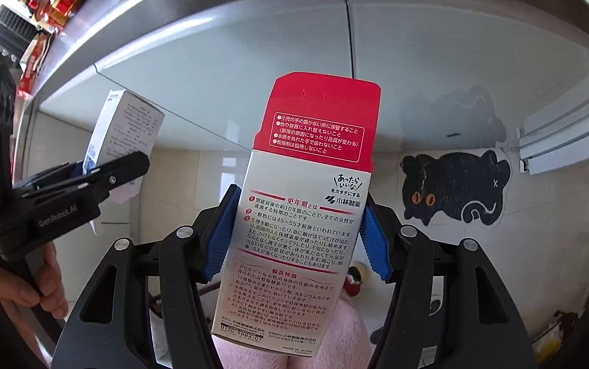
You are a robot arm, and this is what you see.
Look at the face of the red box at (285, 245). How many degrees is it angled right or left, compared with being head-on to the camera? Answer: left by 8 deg
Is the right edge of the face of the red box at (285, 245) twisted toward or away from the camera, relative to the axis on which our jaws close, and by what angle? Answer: toward by 6 deg
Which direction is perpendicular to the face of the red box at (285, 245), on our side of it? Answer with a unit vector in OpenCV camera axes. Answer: (-0.09, -0.10, -0.99)
